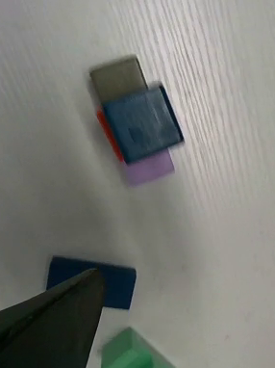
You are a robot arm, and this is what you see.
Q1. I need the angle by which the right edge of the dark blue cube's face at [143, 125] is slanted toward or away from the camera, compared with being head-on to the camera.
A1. away by 3°

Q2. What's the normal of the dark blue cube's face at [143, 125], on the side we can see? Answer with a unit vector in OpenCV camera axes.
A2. x=0.03, y=0.20, z=-0.98

